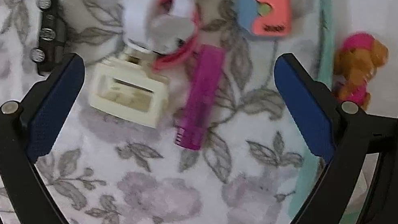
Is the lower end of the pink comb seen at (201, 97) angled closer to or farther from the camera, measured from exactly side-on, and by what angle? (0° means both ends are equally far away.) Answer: farther from the camera by 1 degree
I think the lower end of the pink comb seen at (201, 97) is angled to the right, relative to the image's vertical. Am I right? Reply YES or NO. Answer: NO
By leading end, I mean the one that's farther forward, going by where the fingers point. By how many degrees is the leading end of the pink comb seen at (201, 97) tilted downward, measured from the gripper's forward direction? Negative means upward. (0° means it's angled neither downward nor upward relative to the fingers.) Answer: -52
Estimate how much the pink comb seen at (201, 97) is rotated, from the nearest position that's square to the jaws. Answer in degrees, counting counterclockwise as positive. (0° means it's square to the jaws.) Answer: -19
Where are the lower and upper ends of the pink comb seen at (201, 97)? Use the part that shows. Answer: (186, 148) and (214, 46)
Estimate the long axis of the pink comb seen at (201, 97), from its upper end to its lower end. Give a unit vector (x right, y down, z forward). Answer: x=-0.26, y=0.96, z=0.07
